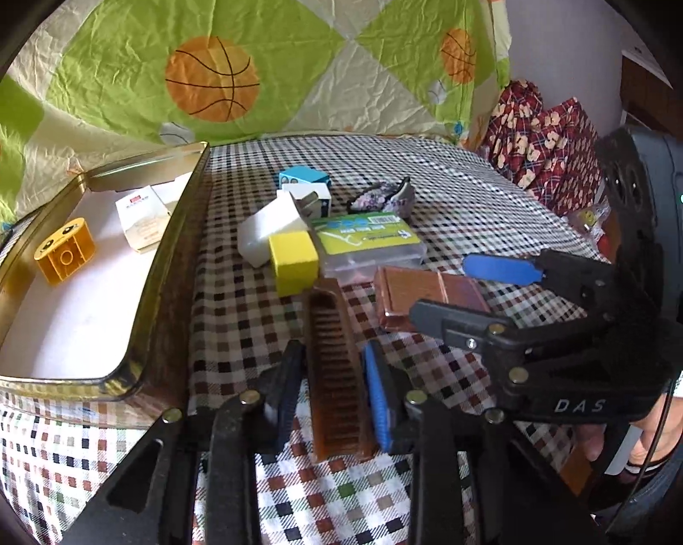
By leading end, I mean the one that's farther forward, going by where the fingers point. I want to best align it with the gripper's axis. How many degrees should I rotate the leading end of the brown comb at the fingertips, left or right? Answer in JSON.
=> {"turn": "right", "degrees": 9}
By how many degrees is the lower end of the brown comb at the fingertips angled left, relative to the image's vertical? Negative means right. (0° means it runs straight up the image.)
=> -9
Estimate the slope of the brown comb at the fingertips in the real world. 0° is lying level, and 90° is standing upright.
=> 2 degrees
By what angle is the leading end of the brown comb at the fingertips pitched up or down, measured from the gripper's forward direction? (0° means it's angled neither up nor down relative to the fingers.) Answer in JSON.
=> {"direction": "up", "degrees": 32}
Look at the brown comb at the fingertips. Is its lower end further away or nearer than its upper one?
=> nearer
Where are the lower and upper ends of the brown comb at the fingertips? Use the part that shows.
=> x=350, y=462 and x=320, y=278
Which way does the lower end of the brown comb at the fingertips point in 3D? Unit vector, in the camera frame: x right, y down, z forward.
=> x=0.16, y=0.70, z=-0.69
